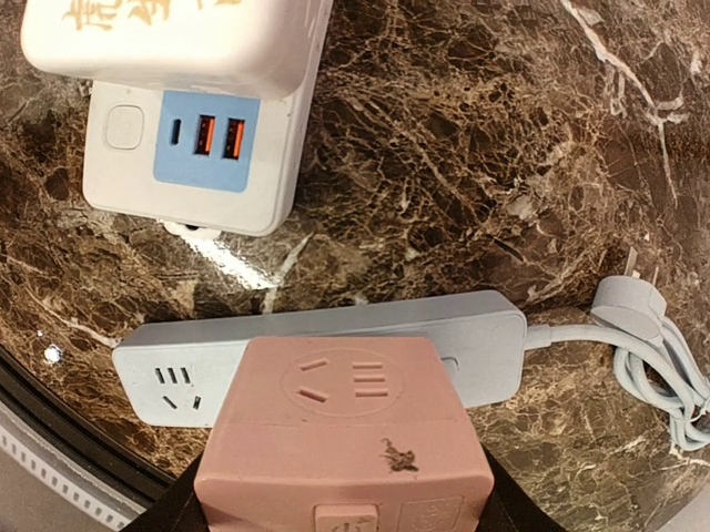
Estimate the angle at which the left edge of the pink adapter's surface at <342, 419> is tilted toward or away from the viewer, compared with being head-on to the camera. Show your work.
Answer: Normal (right, down, forward): (0.03, -0.95, -0.32)
Result: 2 degrees toward
